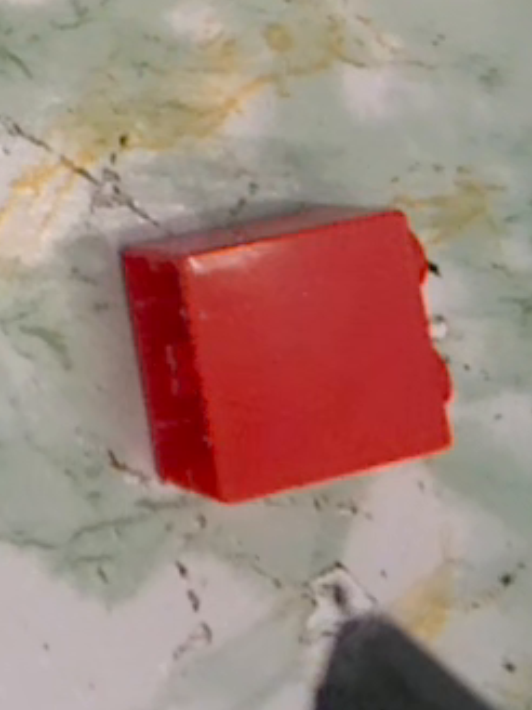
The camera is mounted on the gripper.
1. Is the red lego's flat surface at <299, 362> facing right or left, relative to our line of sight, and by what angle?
38° right.
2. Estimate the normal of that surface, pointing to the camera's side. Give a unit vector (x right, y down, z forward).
x=0.60, y=0.08, z=-0.80
